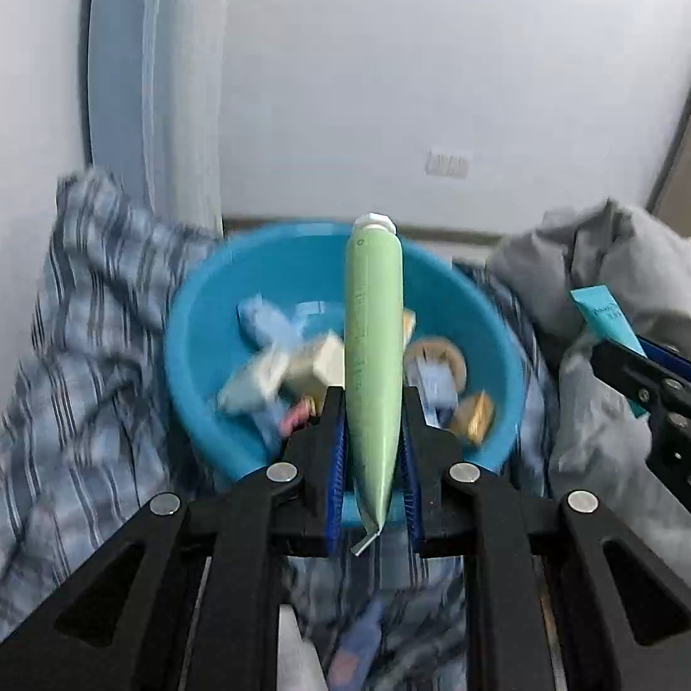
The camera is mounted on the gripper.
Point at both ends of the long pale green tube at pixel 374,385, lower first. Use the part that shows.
372,555 and 375,214
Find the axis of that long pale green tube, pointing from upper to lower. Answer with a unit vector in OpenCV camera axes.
[-0.02, 0.98, -0.18]
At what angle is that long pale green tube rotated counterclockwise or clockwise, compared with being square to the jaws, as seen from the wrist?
0°
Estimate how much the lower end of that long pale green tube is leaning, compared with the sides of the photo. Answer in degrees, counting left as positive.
0
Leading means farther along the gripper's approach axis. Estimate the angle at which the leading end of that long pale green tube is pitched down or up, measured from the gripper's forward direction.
57° up
